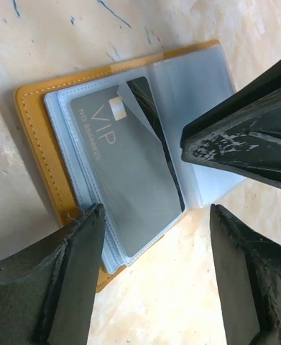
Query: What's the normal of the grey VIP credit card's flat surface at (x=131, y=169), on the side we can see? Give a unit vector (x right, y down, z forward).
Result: [0.65, -0.02, -0.76]
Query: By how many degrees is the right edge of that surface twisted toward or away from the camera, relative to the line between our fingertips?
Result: away by 43 degrees
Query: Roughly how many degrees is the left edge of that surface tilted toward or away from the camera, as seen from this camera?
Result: toward by 39 degrees
